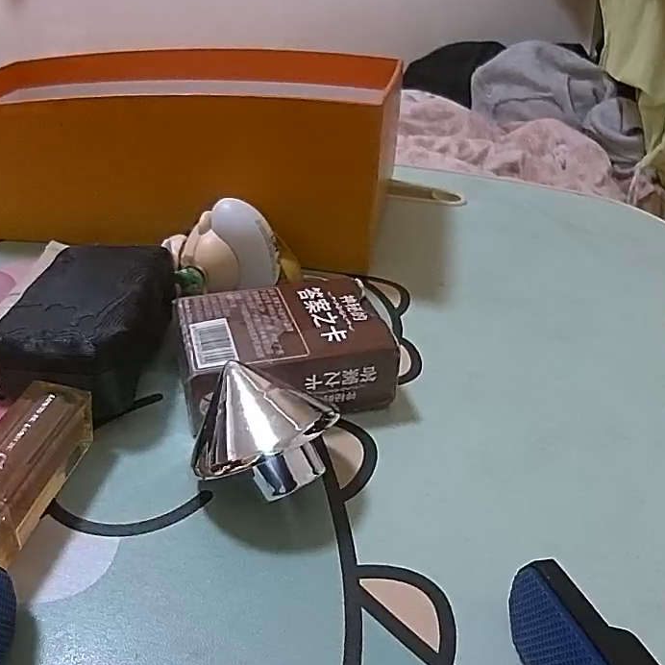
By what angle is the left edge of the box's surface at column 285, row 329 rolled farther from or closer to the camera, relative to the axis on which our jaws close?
farther from the camera by 1 degree
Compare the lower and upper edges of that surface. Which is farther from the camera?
the upper edge
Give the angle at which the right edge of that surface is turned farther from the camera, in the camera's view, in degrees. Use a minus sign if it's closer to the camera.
2
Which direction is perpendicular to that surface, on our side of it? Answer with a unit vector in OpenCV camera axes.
[0.07, -0.82, -0.57]
